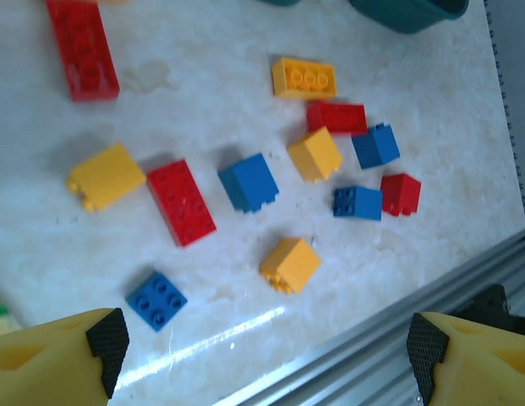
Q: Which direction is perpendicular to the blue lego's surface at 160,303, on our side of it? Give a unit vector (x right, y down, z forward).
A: (0.47, -0.12, -0.87)
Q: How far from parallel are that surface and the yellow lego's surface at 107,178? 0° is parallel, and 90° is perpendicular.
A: 3 degrees
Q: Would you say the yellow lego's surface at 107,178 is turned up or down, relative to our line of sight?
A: up
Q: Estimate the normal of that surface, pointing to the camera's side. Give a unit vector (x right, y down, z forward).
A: (0.49, -0.07, -0.87)
